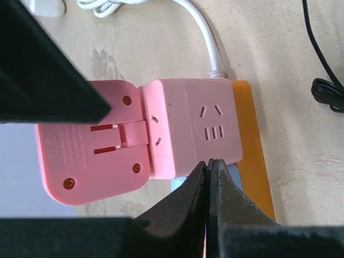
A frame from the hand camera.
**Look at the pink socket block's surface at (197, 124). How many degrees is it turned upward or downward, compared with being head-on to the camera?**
2° up

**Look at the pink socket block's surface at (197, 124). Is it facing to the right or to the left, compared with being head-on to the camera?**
Right

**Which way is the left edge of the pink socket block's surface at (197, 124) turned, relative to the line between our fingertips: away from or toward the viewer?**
Toward

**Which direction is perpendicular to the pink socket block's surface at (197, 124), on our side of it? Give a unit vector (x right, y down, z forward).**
(0.55, -0.01, -0.83)

